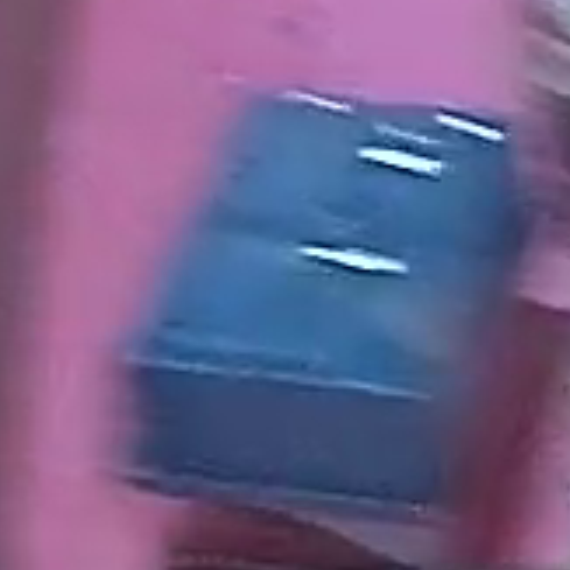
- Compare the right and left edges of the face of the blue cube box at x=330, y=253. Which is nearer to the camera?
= right
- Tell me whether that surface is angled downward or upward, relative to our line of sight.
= up
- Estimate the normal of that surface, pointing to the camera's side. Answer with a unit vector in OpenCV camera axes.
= (-0.13, -0.73, -0.67)
